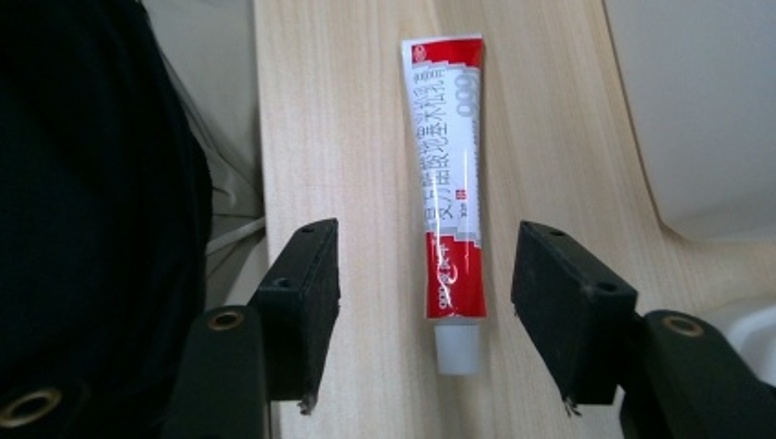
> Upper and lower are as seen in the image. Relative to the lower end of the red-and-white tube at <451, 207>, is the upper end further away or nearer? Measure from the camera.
further away
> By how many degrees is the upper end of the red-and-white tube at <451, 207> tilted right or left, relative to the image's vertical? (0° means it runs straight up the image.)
2 degrees left
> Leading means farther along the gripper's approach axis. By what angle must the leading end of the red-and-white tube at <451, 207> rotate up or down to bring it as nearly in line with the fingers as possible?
turn it 56 degrees down
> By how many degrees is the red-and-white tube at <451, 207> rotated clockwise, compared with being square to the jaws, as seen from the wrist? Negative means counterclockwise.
0
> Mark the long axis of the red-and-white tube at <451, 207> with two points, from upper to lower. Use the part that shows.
<443, 36> and <458, 374>
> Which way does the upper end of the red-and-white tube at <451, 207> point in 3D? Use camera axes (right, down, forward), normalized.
x=0.01, y=-0.96, z=0.29
